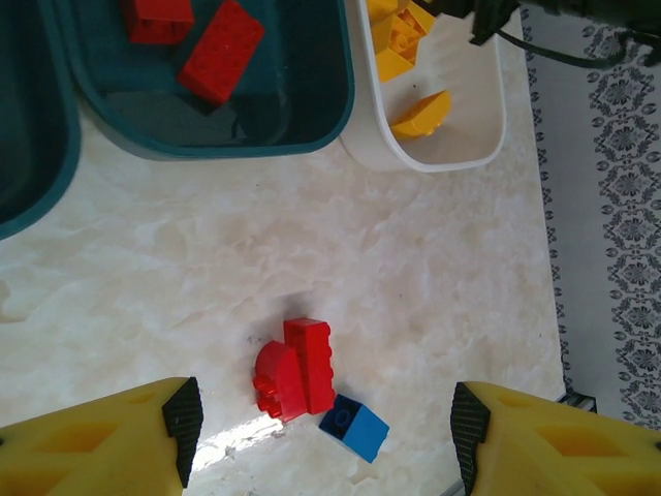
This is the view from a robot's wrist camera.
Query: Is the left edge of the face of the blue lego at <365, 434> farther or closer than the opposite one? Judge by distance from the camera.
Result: Closer.
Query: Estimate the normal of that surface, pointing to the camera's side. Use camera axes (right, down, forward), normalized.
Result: x=0.58, y=-0.02, z=-0.82
